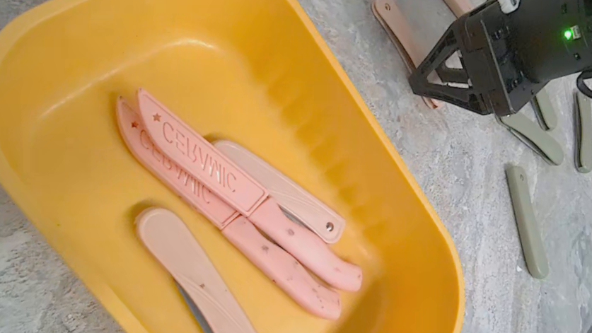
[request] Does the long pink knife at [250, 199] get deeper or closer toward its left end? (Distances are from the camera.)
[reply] closer
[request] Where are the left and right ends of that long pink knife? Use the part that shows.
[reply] [131, 98] and [357, 291]
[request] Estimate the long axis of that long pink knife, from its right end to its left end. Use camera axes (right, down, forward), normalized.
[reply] [-0.72, -0.64, -0.29]
